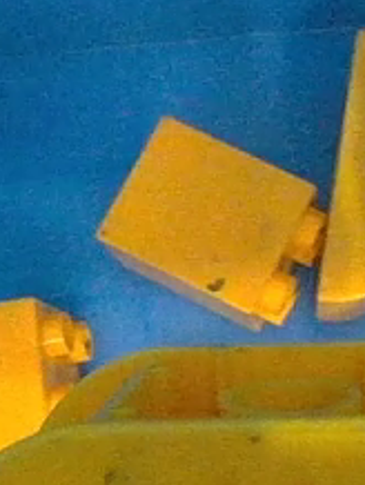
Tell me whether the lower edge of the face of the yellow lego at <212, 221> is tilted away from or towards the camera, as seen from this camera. towards
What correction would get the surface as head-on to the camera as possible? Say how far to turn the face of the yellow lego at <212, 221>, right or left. turn it 5° right
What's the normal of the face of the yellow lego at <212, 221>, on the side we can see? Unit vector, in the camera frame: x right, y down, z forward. [-0.13, -0.17, -0.98]
